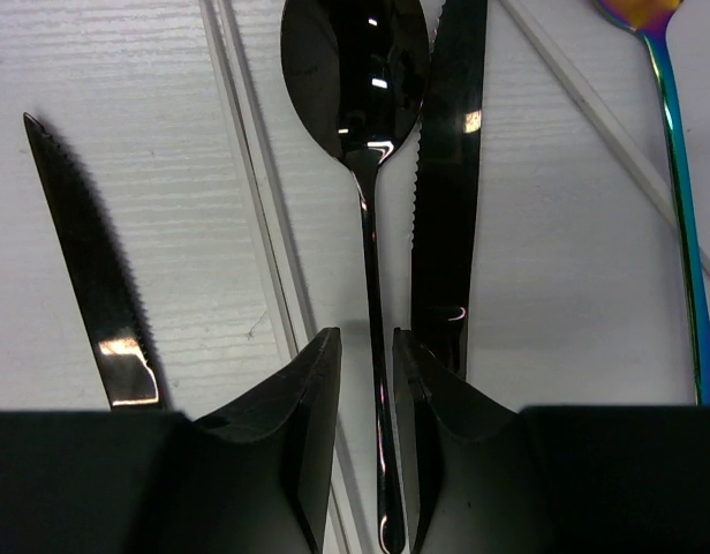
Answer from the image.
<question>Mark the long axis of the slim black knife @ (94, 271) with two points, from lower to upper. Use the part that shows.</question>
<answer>(144, 415) and (40, 113)</answer>
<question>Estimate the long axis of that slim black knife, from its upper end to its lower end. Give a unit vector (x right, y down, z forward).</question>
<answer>x=0.15, y=0.94, z=0.31</answer>
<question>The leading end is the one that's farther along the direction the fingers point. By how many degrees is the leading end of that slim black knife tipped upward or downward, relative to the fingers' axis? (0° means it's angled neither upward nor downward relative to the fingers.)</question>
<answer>Upward by 59°.</answer>
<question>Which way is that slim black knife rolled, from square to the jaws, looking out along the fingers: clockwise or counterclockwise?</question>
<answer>Counterclockwise.</answer>
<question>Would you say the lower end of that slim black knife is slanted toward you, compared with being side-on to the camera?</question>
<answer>No.</answer>
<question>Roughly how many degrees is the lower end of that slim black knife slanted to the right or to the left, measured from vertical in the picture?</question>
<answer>To the right by 19°.</answer>
